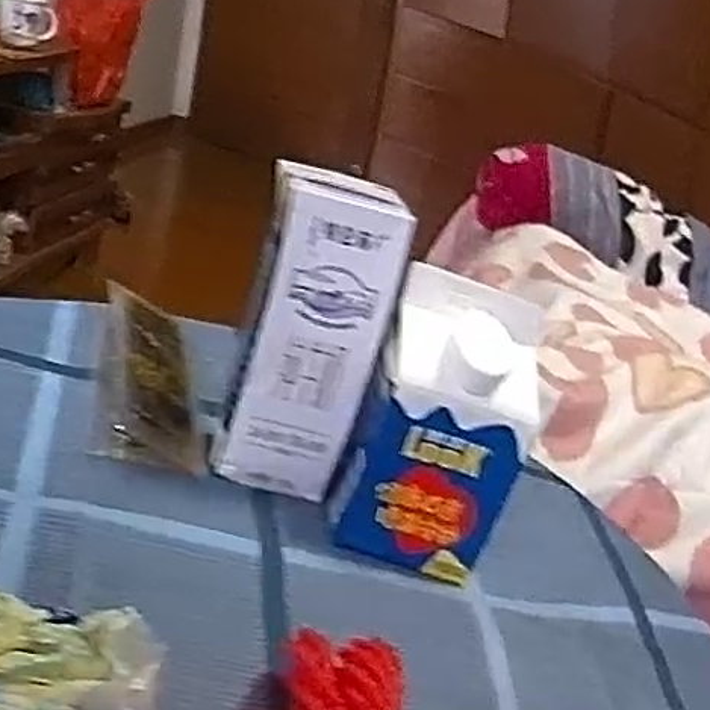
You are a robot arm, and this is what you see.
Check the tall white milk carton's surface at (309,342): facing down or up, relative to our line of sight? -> down
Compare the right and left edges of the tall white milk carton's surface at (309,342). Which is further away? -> right
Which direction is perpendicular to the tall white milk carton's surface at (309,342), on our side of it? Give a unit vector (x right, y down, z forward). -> [0.18, 0.43, -0.88]
